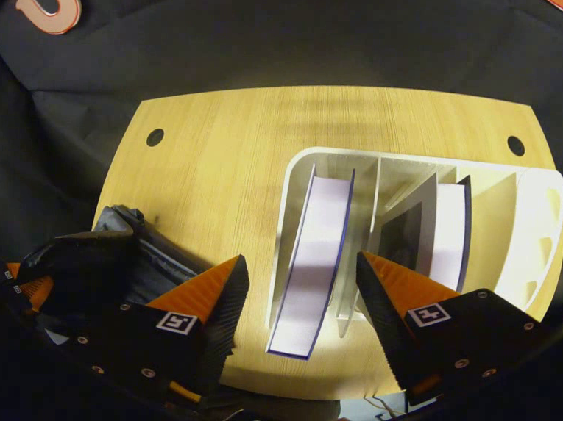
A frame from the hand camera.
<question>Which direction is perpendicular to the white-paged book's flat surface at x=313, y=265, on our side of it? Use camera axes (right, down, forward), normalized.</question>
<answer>x=-0.14, y=-0.28, z=-0.95</answer>
